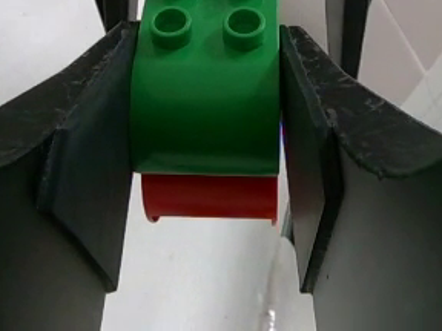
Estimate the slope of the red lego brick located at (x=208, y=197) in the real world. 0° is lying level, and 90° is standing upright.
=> 56°
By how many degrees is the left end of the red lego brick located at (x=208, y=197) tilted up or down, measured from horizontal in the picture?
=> 3° up
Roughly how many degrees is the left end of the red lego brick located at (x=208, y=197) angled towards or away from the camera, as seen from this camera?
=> 7° away
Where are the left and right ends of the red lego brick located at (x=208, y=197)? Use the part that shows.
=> (x=140, y=194) and (x=277, y=200)
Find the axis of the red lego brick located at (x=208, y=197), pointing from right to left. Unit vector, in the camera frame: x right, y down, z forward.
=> (-0.99, -0.04, 0.11)
